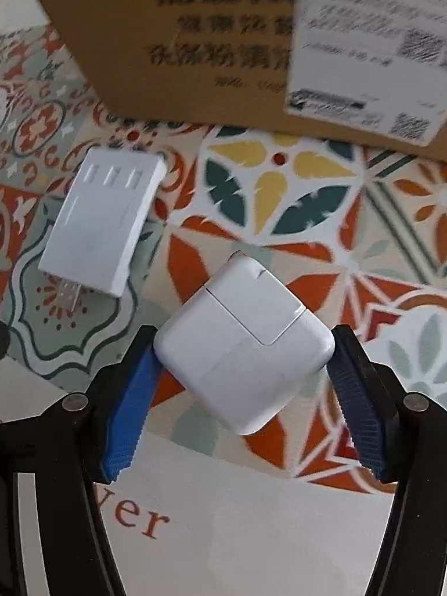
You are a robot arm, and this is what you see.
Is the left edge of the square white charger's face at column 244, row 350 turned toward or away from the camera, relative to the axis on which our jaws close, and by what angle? Away from the camera by 4°
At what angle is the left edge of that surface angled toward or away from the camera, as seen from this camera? Away from the camera by 3°
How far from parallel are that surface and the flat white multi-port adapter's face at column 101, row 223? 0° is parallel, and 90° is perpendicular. 7°
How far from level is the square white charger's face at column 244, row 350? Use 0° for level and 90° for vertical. 8°
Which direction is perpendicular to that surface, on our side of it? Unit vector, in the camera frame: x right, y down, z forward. [-0.12, -0.10, -0.99]
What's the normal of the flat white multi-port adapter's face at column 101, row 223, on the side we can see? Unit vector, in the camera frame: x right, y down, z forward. [-0.16, -0.21, -0.97]
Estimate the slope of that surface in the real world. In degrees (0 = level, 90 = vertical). 2°
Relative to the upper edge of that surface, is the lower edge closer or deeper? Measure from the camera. Closer
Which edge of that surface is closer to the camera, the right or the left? The right edge
